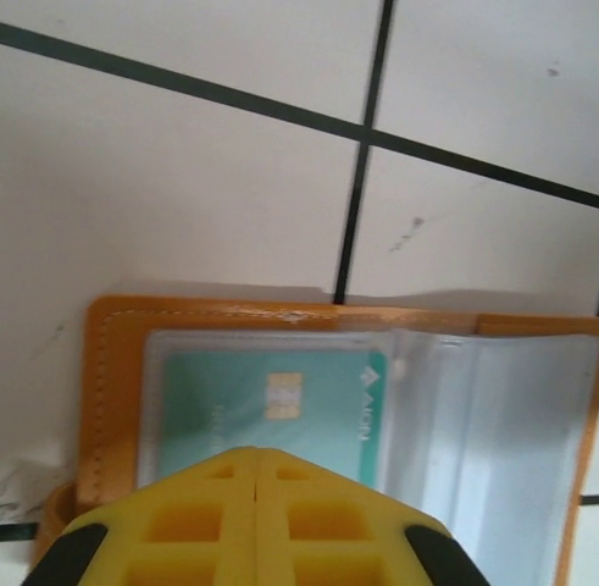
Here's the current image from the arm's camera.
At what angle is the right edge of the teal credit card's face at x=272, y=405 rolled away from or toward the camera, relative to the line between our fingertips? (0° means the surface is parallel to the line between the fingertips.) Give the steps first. Normal (right, down, forward): x=0.40, y=0.06, z=-0.92
Line between the fingertips: x=1.00, y=0.00, z=0.10
Result: away from the camera by 18 deg
